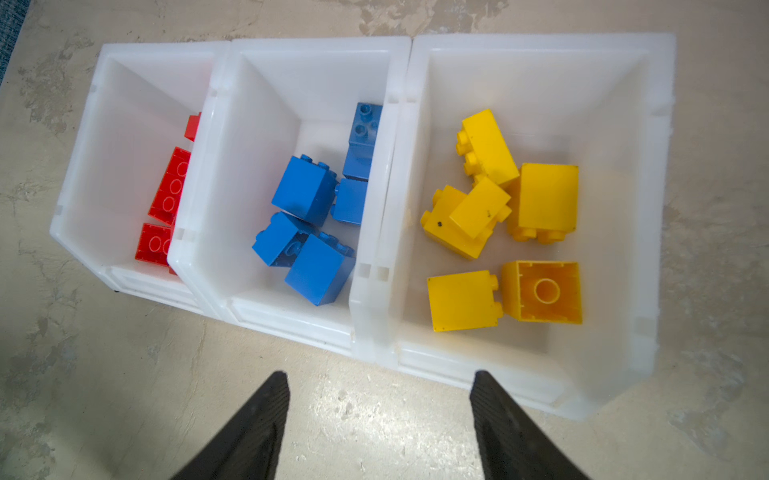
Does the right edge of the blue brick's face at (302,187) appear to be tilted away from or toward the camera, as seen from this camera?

Toward the camera

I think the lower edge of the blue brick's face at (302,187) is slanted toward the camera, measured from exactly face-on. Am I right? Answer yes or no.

Yes

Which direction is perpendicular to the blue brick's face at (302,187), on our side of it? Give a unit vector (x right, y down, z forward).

x=-0.18, y=-0.13, z=-0.98

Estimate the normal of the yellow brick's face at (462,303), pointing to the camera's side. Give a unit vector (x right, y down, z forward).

x=-0.18, y=-0.12, z=-0.98

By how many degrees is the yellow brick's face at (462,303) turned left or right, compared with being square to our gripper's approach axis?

Left by 14 degrees

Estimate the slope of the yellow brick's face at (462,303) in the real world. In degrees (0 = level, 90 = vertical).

2 degrees

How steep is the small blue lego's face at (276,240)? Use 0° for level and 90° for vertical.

2 degrees

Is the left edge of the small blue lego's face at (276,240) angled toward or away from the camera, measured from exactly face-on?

Away from the camera

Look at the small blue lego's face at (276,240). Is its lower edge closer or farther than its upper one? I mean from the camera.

Closer

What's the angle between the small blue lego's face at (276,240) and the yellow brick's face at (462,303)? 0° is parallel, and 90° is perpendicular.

1 degree

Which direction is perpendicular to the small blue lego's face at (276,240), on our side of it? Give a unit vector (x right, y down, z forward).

x=-0.18, y=-0.13, z=-0.98

